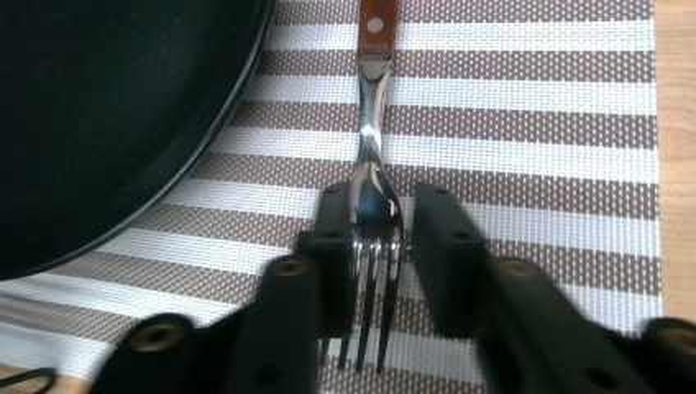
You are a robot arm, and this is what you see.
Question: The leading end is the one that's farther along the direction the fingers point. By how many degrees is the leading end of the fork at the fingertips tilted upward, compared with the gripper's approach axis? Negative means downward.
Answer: 60

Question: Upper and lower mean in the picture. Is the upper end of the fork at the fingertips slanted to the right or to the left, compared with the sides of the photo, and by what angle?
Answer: left by 2 degrees

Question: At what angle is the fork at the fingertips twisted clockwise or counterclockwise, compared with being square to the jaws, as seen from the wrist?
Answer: CCW by 2 degrees

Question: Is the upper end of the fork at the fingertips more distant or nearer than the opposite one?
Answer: more distant

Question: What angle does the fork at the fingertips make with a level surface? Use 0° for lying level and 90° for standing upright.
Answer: 1 degree

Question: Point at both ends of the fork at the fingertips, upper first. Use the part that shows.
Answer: column 366, row 0 and column 382, row 373

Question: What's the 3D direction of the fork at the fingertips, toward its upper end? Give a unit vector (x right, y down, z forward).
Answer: (-0.02, -0.98, 0.20)

